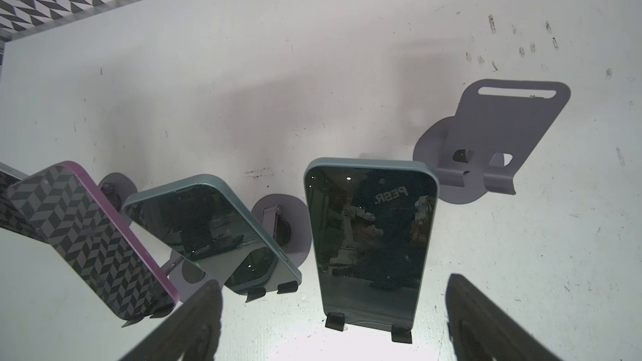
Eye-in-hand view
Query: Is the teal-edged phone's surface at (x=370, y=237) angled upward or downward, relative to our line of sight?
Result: downward
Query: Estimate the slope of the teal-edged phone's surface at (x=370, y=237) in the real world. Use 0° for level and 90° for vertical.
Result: 39 degrees
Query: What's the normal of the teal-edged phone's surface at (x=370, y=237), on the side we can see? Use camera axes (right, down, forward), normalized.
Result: x=-0.21, y=0.56, z=-0.80
